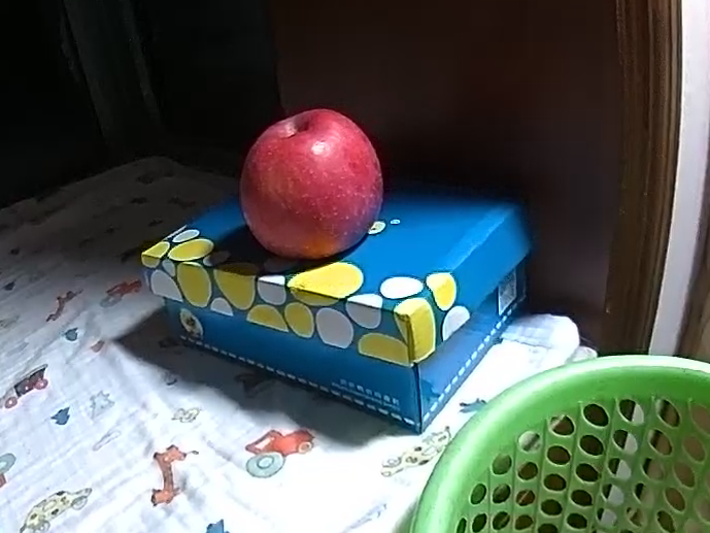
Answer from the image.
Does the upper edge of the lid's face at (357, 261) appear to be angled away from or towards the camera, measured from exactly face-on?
away

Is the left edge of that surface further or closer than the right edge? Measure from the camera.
further

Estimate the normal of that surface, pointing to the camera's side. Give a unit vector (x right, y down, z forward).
(-0.16, -0.87, -0.47)

